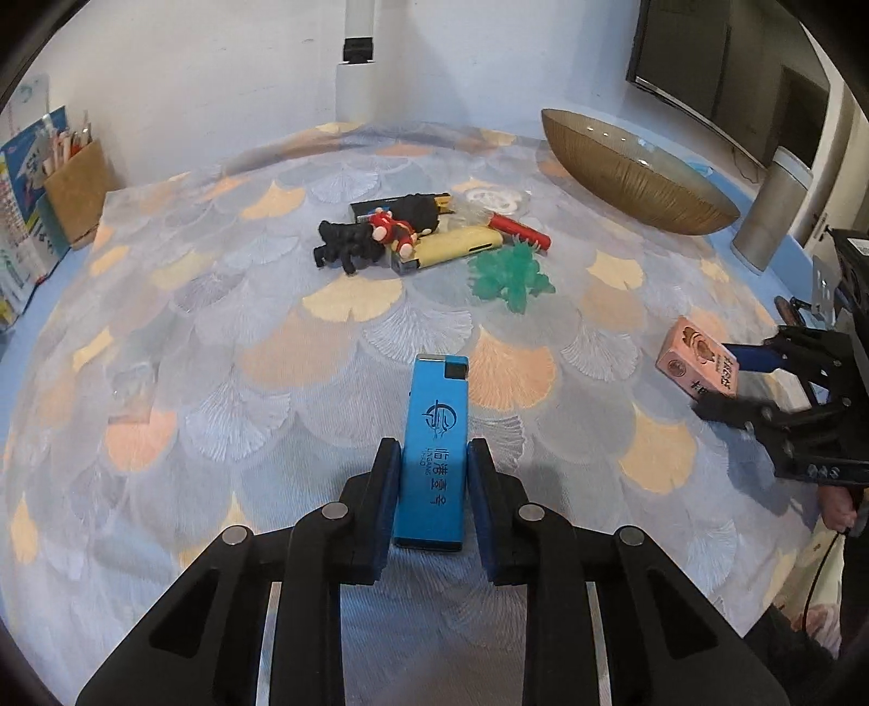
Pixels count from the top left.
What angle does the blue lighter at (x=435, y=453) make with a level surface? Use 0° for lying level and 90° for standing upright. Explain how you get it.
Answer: Ends: upper (x=441, y=354); lower (x=428, y=550)
Axis, lower to upper (right, down, forward): [0.06, -0.79, 0.60]
Up: [0.08, -0.61, -0.79]
Result: 1 degree
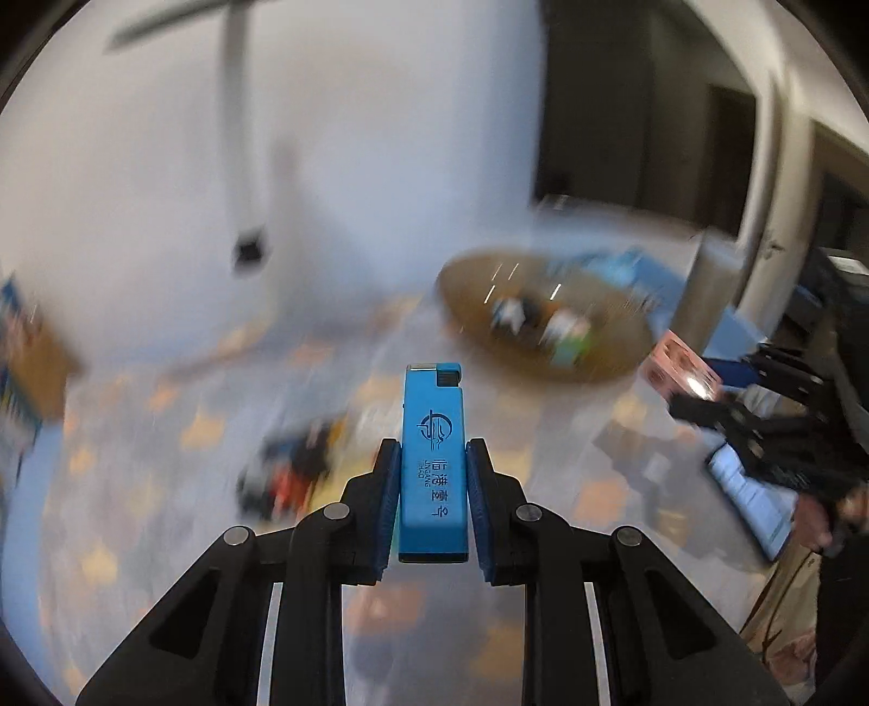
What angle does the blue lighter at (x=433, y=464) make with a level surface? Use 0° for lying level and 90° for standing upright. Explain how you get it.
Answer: Ends: lower (x=436, y=564); upper (x=431, y=363)
Axis, upper to lower (right, down, forward): [0.03, 0.75, -0.66]
Up: [0.05, -0.78, -0.62]
Result: 10 degrees
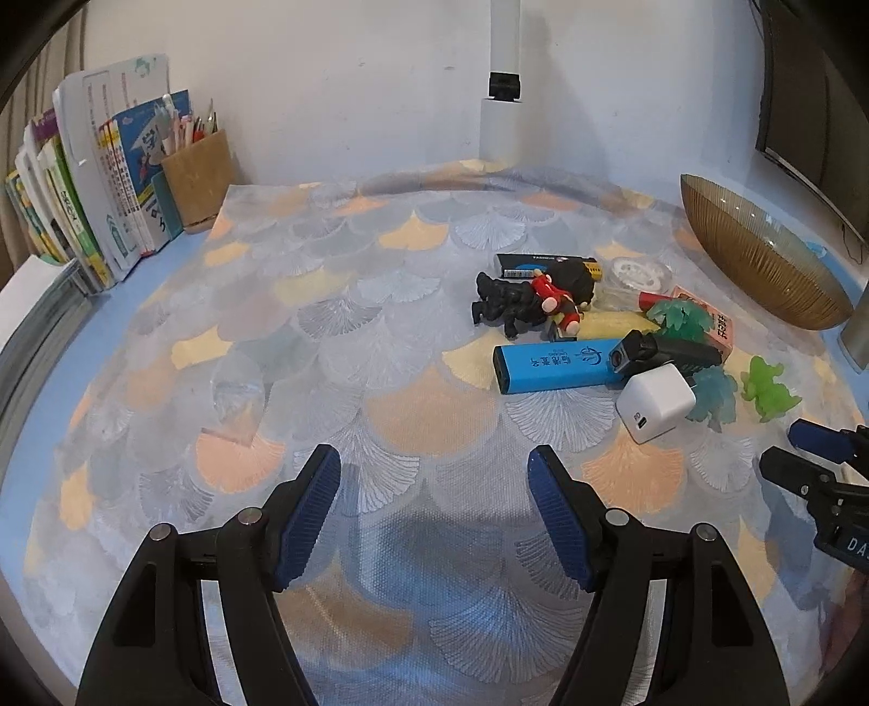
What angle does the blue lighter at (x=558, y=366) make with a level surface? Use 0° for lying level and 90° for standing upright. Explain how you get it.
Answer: Ends: right (x=622, y=357); left (x=494, y=374)
Axis, left to right (right, down, forward): [0.99, -0.11, 0.07]
Up: [-0.02, -0.69, -0.73]
Result: 1 degree
